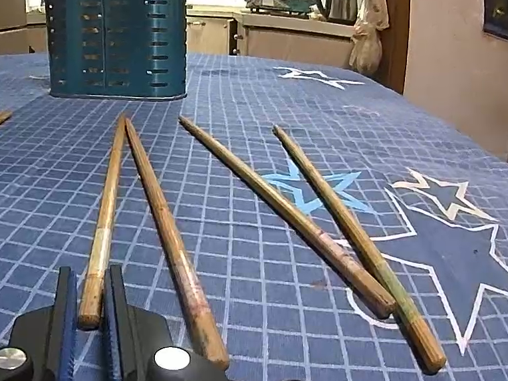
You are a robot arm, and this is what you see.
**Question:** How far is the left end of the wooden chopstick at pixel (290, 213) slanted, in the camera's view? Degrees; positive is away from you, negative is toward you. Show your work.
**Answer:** Ends: left (180, 118); right (391, 313)
Axis, right to left (right, down, forward): x=-0.46, y=-0.42, z=0.78
Result: 53

